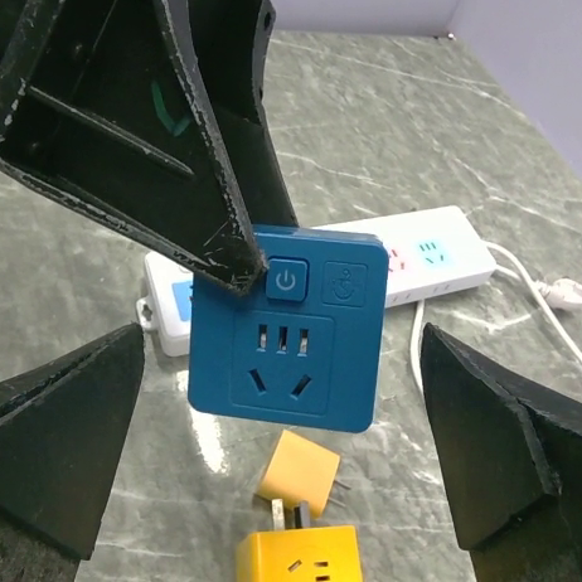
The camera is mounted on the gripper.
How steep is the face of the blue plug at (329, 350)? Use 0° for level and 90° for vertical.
46 deg.
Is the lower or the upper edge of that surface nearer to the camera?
The upper edge.
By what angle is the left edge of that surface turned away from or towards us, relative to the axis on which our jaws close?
5 deg away from us.
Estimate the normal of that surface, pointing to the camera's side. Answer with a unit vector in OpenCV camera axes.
[-0.11, 0.15, -0.98]
